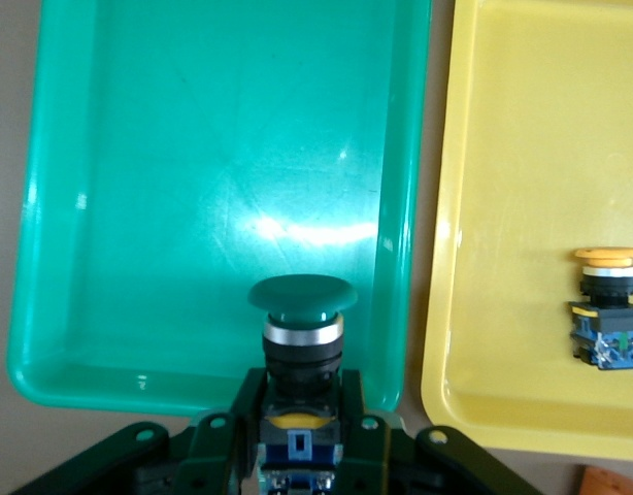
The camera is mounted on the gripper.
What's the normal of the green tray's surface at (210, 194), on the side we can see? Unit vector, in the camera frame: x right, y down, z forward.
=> [-0.02, -0.03, -1.00]
